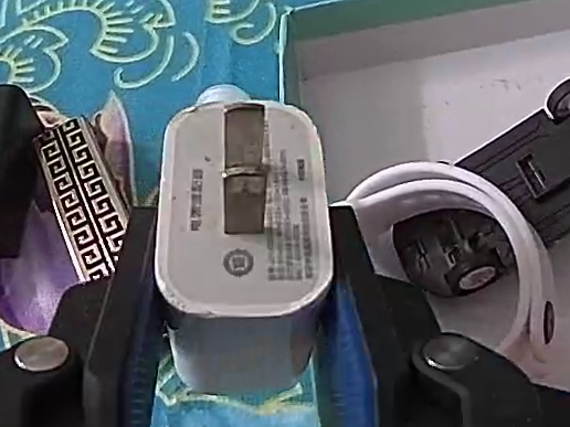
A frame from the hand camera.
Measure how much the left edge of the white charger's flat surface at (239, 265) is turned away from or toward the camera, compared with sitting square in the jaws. 0 deg
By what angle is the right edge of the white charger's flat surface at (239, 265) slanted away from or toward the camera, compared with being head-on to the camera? 0 deg
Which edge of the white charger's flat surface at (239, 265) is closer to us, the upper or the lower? lower
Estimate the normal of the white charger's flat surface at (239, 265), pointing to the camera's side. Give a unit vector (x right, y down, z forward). [0.06, -0.50, -0.87]
